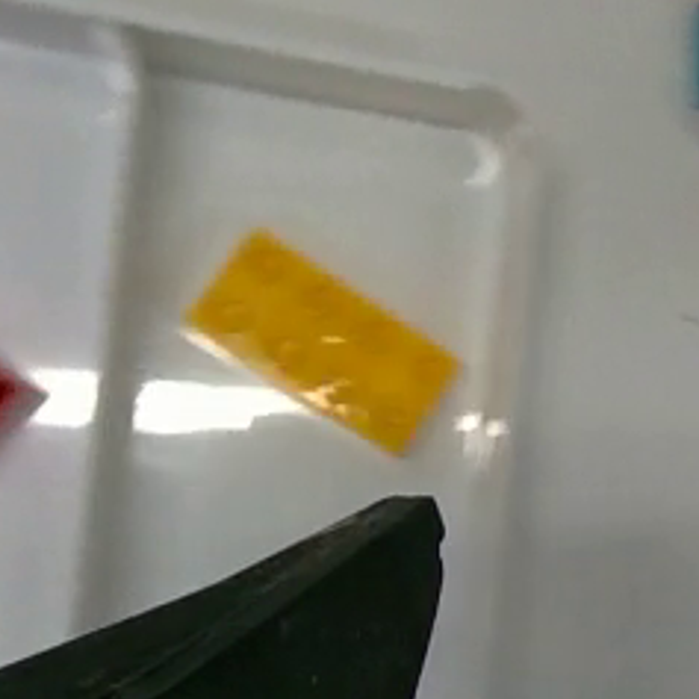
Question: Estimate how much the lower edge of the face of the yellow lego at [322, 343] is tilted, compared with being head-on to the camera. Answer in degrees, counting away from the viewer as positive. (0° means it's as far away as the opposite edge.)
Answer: -5

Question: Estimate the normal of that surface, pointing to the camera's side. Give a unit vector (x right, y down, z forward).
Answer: [0.04, -0.09, -1.00]

